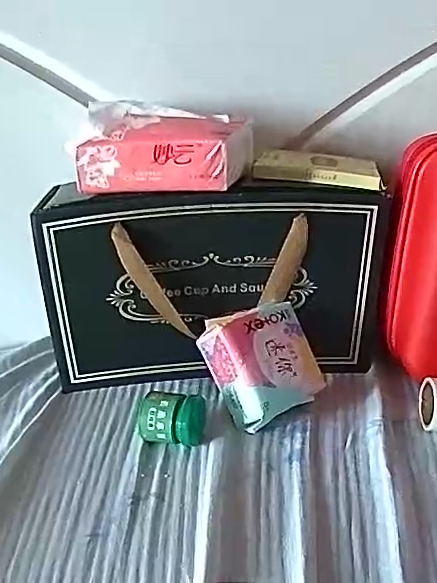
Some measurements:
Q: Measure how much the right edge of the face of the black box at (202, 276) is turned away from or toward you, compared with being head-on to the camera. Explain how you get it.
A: Normal (right, down, forward): (0.04, 0.40, -0.91)
Result: Away from me by 1°
